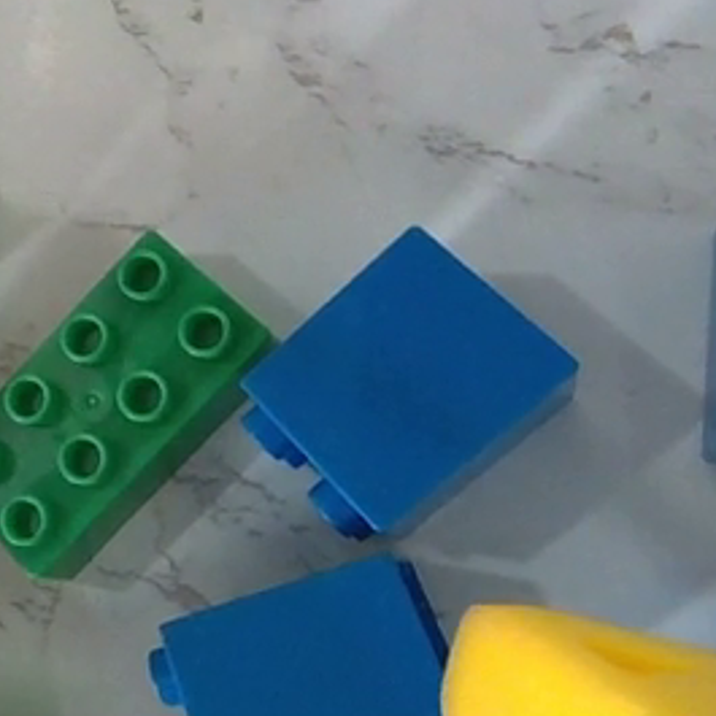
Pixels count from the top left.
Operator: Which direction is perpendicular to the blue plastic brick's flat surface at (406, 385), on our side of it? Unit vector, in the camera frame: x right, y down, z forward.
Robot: (-0.11, -0.20, -0.97)
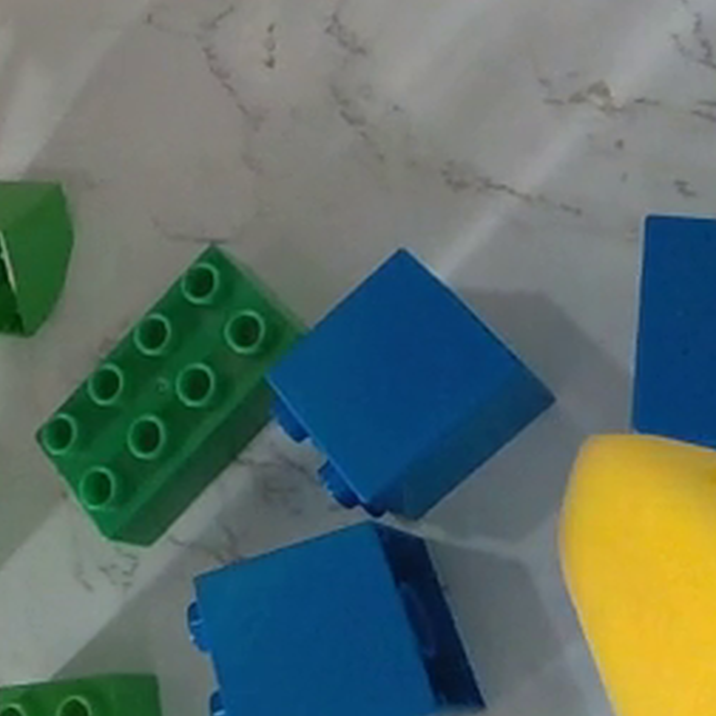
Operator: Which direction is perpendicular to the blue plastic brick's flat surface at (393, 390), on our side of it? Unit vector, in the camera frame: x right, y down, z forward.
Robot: (-0.30, -0.21, -0.93)
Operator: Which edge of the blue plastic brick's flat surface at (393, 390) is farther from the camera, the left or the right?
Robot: left
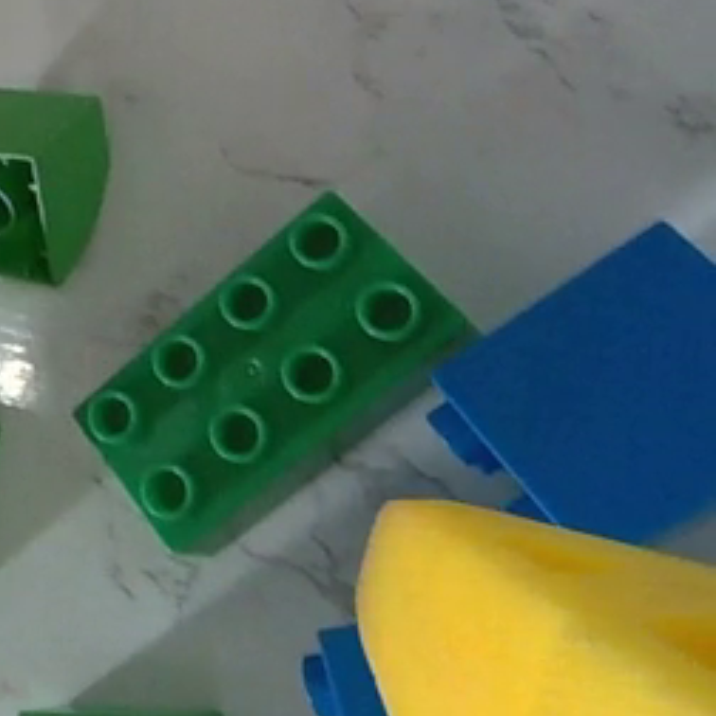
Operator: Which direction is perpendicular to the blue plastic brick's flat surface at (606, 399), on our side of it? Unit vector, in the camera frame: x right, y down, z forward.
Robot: (-0.20, -0.16, -0.97)
